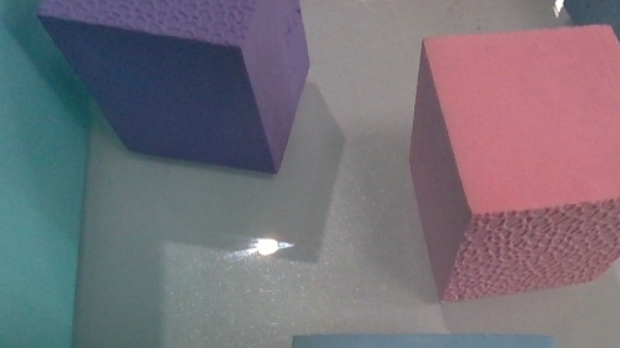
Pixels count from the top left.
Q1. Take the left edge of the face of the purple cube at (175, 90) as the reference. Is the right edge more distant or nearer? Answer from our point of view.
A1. Nearer.

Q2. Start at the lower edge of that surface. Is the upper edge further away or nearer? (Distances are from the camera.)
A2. Nearer.

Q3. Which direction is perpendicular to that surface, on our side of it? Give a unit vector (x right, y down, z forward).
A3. x=-0.21, y=0.82, z=-0.53

